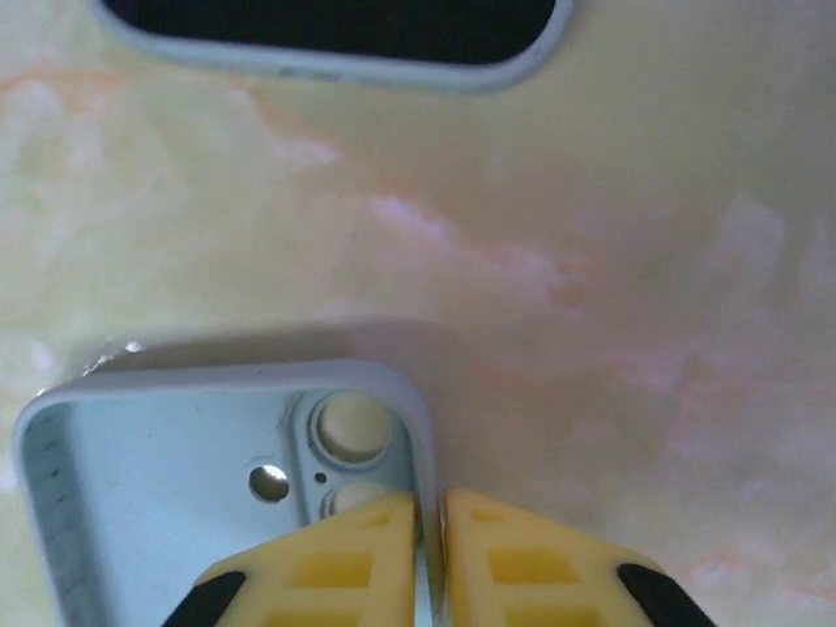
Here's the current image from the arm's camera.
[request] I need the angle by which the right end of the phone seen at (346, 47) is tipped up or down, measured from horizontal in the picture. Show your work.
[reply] Ends: right (564, 59); left (101, 34)
Result: 3° down
